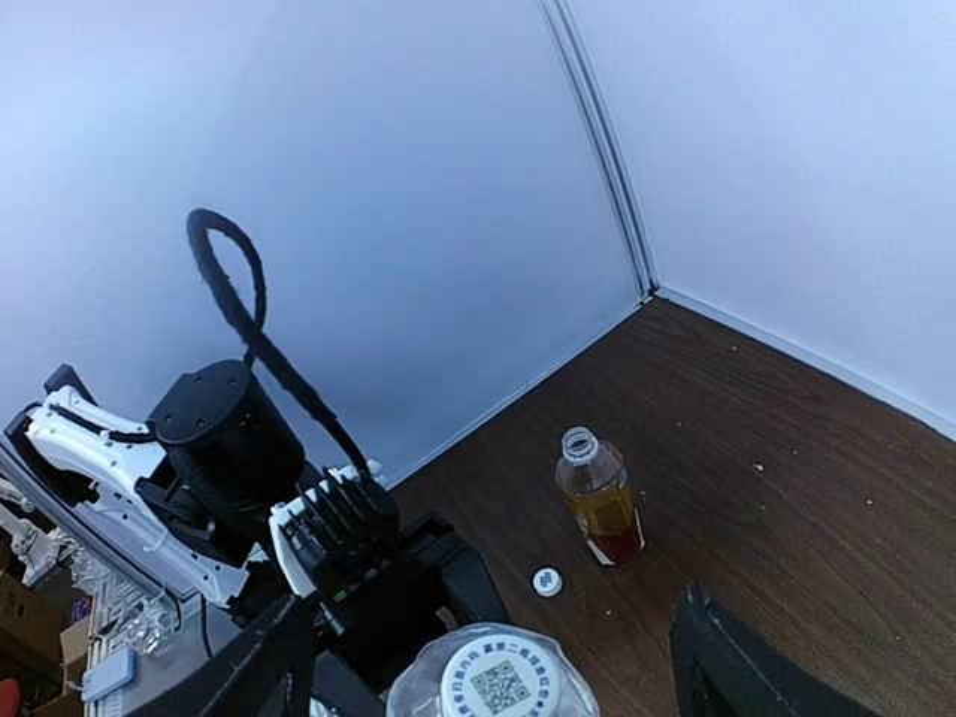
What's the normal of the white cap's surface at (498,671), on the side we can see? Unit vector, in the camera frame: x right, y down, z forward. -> (0.05, -0.68, -0.73)
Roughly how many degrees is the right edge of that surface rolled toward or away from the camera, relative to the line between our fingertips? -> 5° away
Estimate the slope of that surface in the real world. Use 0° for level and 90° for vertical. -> 28°
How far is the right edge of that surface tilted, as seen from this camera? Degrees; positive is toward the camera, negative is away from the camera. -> -5
